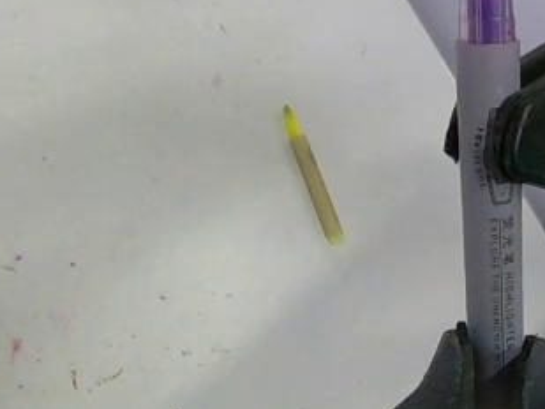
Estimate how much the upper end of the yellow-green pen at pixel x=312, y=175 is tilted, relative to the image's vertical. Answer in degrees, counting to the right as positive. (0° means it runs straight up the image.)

-21

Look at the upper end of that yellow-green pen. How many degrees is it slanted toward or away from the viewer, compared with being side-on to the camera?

Away by 18 deg

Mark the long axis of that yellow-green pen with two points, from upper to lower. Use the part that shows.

x=284, y=105 and x=338, y=243

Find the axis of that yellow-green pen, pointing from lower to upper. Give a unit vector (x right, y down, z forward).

x=-0.31, y=-0.90, z=0.29

